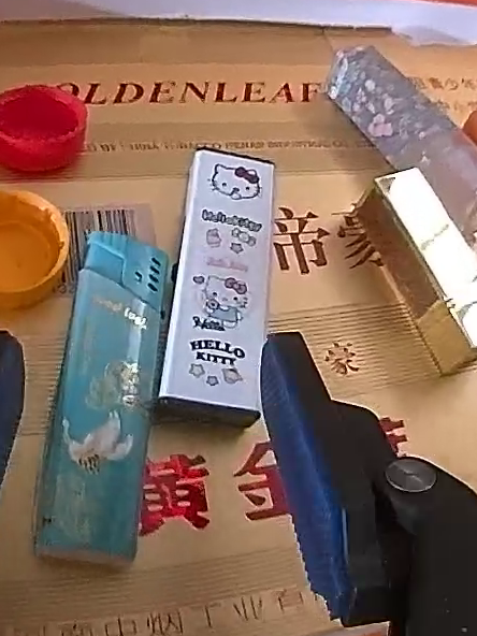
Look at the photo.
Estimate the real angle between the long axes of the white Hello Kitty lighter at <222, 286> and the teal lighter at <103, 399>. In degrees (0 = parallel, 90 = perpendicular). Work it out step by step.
Ends: upper <238, 151>; lower <203, 421>
Axis, lower to upper (right, down, forward): [0.10, -0.89, 0.45]
Other ends: upper <131, 236>; lower <76, 560>
Other axis, lower to upper: [0.06, -0.89, 0.45]
Result: 2°

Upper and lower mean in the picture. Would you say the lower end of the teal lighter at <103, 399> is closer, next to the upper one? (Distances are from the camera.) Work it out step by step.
Ends: lower <76, 560>; upper <131, 236>
Axis, upper to lower (right, down, forward): [-0.06, 0.89, -0.45]
Result: Yes

